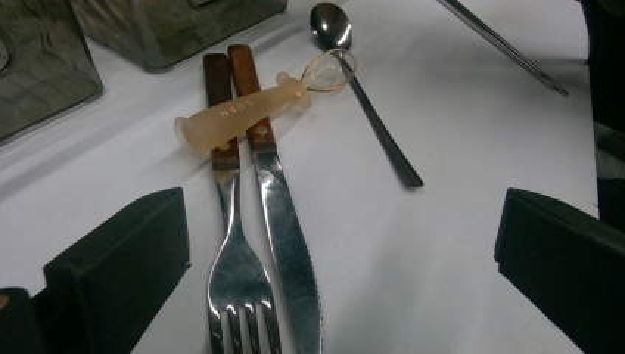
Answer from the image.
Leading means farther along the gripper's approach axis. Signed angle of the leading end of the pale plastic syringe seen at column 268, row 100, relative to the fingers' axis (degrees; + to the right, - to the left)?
30

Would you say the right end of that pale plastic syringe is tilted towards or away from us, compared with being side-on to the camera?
away from us

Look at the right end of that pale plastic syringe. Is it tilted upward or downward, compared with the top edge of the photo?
upward

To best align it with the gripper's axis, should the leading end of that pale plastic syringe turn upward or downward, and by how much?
turn it 15 degrees downward

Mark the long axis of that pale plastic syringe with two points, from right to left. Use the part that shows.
column 354, row 58 and column 181, row 143

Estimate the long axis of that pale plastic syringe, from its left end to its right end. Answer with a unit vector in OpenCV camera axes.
[0.48, -0.46, 0.74]

